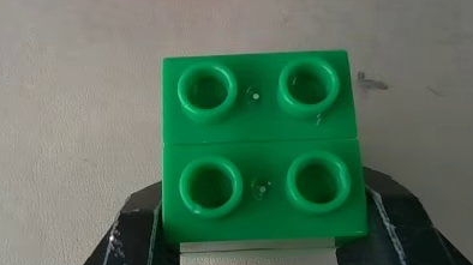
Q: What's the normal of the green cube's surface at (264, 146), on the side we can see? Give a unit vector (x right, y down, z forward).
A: (-0.01, -0.24, -0.97)
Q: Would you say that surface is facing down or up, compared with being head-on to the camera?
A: up
